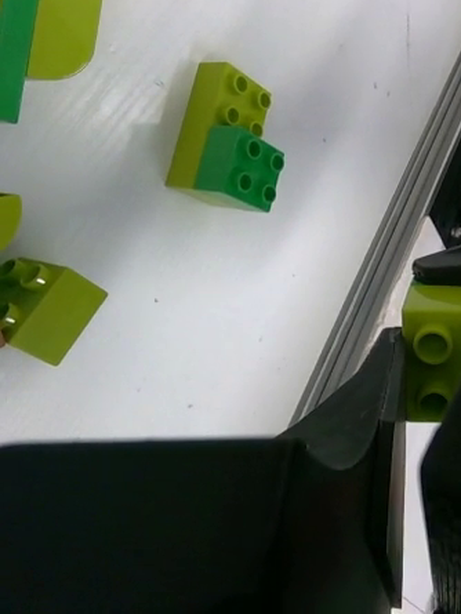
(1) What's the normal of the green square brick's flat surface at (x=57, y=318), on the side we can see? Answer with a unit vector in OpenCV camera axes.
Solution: (0.67, 0.16, -0.73)
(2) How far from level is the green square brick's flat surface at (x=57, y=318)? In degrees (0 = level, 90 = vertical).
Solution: 1 degree
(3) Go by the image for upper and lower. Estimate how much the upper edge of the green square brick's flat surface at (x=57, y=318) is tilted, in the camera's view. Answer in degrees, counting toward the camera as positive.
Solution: 11
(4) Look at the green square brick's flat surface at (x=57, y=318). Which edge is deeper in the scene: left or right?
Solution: The right edge
